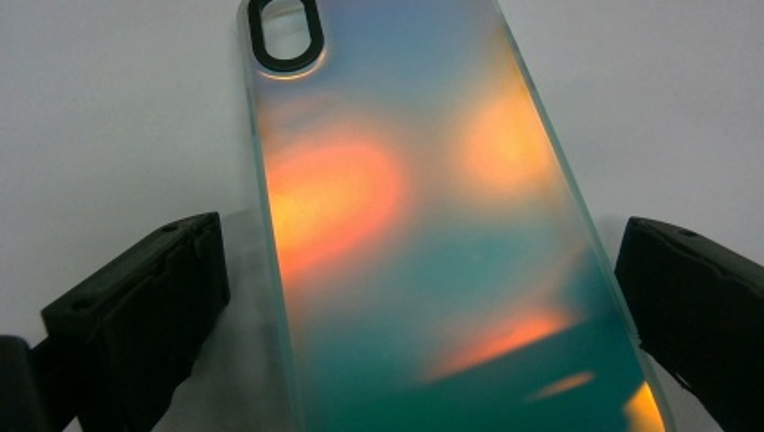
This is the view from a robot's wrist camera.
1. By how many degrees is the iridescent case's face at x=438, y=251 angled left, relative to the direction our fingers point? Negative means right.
0
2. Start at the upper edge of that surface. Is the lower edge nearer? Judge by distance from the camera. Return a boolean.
true
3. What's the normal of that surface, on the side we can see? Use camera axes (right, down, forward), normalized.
(0.00, -0.27, -0.96)
